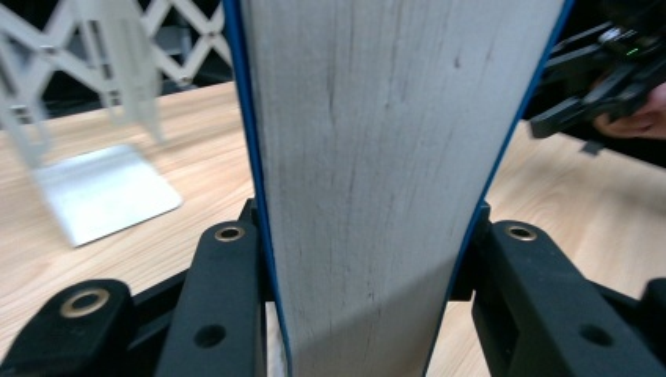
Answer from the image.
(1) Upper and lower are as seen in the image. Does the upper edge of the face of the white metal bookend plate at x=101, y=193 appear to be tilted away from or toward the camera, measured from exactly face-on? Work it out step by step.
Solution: Normal (right, down, forward): [0.11, -0.80, -0.58]
Result: Away.
